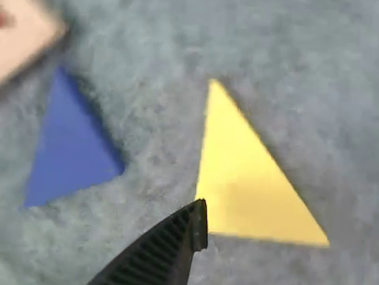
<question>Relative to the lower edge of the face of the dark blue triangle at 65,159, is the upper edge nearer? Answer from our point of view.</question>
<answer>Yes.</answer>
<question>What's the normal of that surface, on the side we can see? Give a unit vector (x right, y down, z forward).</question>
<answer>[-0.03, 0.47, -0.88]</answer>
